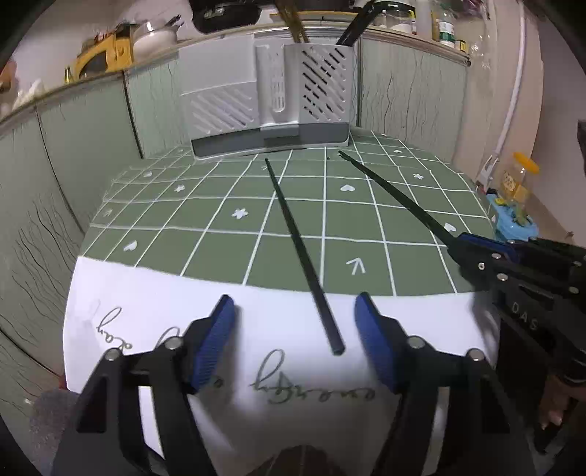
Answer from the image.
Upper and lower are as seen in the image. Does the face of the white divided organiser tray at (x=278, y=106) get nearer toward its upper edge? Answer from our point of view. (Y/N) Y
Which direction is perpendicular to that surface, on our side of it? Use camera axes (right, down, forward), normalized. (0.19, 0.66, -0.72)
